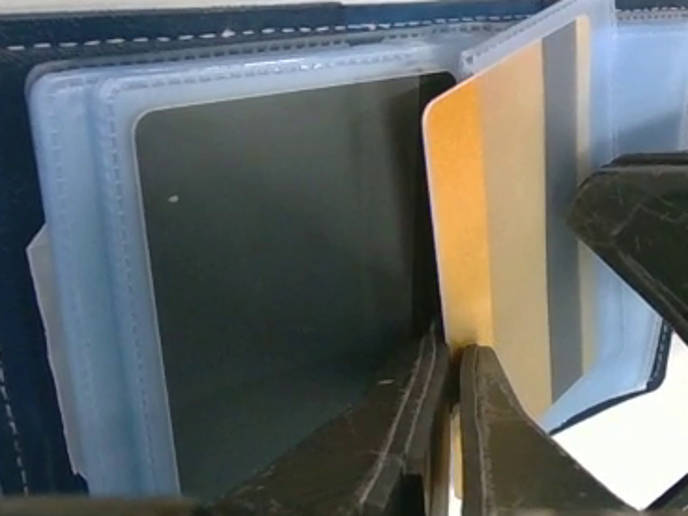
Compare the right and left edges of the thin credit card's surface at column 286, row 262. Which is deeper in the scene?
The right edge.
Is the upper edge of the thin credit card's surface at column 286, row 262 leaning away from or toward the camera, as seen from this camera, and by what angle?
23° toward the camera.
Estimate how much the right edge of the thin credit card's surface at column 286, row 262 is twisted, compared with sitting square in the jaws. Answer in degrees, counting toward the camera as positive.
-42
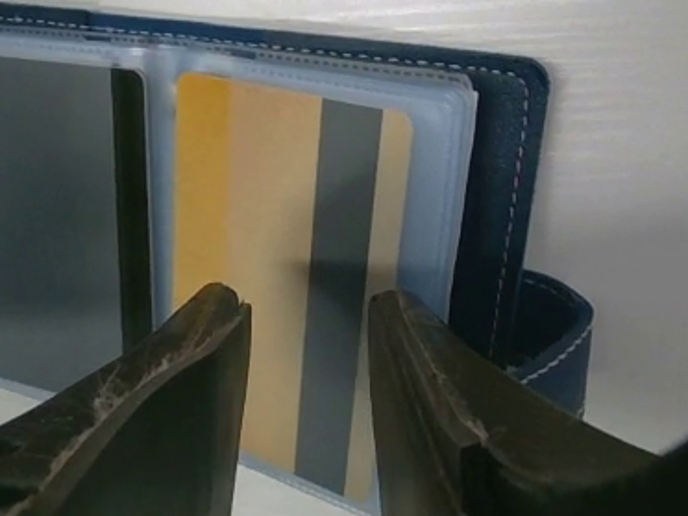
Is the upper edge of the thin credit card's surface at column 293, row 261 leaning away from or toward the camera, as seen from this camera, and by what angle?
21° toward the camera.
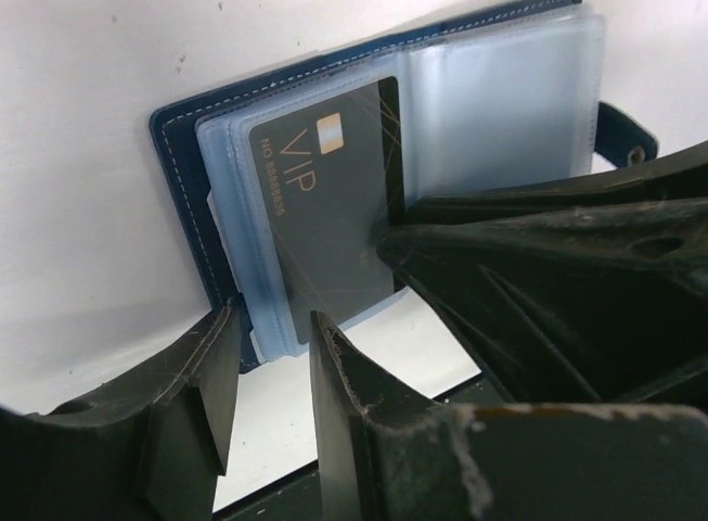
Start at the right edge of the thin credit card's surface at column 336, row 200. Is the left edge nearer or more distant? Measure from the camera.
Nearer.
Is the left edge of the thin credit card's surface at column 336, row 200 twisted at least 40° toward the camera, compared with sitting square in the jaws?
No.
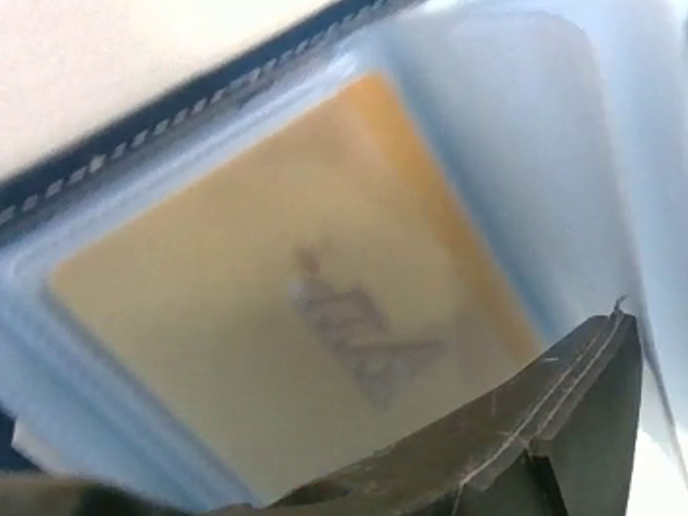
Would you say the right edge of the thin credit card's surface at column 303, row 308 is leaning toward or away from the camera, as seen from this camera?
Away from the camera.
